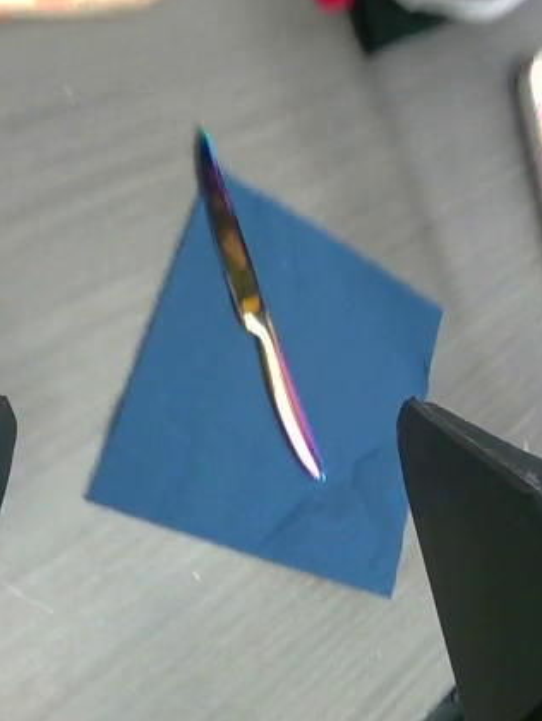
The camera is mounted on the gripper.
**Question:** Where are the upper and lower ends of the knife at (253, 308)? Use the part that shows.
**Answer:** (192, 133) and (314, 483)

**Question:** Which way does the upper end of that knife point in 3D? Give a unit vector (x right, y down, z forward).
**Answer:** [-0.32, -0.94, -0.14]

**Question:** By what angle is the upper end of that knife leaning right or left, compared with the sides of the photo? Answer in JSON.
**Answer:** {"direction": "left", "degrees": 19}

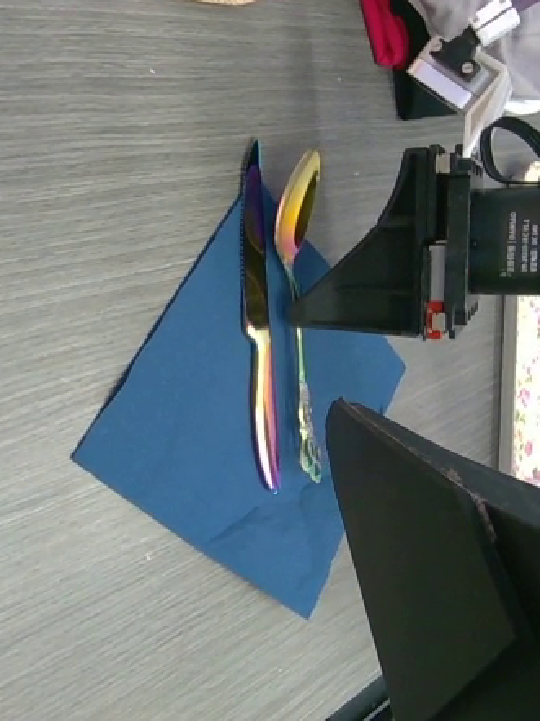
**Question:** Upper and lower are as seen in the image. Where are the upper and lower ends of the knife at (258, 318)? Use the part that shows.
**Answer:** (248, 143) and (267, 491)

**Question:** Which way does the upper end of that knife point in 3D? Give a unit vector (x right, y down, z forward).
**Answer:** [-0.05, -0.99, -0.14]

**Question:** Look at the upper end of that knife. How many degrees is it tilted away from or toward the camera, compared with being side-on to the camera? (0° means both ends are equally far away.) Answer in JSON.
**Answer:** {"direction": "toward", "degrees": 4}

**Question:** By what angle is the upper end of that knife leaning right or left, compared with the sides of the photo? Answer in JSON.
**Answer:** {"direction": "left", "degrees": 3}

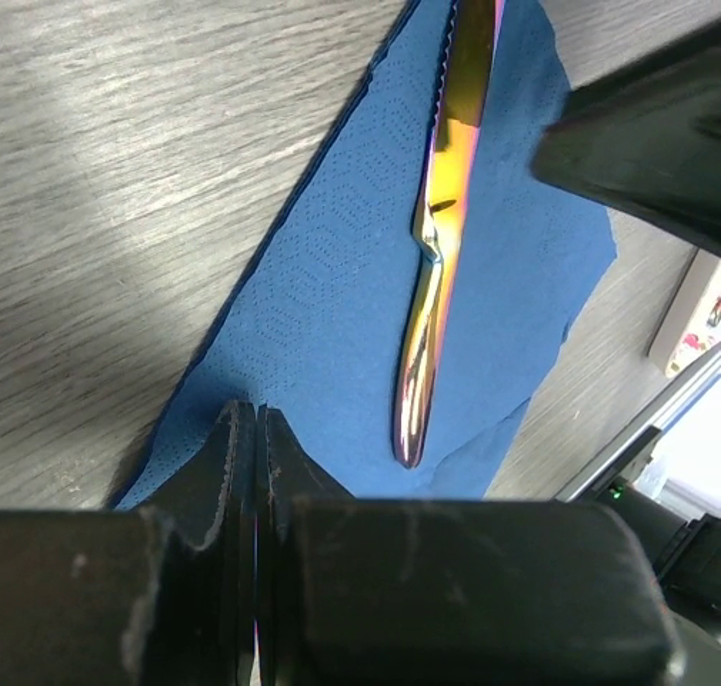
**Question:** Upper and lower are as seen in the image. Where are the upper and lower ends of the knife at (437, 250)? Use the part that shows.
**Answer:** (472, 0) and (405, 466)

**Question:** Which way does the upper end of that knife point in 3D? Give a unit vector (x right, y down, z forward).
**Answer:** [0.06, -0.83, -0.55]

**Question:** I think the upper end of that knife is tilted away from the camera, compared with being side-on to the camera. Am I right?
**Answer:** nope

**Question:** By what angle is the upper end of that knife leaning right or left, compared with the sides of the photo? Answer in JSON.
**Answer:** {"direction": "right", "degrees": 8}

